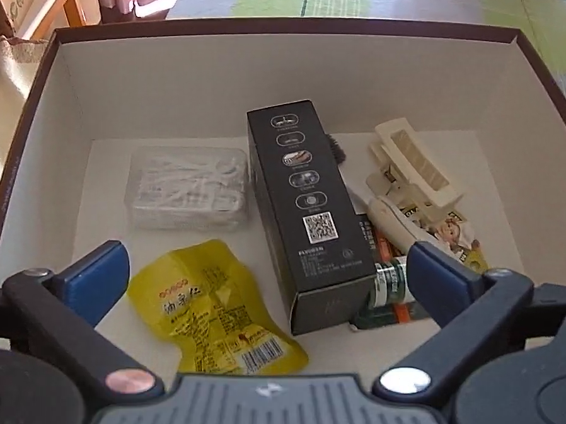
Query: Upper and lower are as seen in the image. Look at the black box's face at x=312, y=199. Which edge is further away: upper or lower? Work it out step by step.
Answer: Normal (right, down, forward): [0.04, -0.50, -0.86]
Result: upper
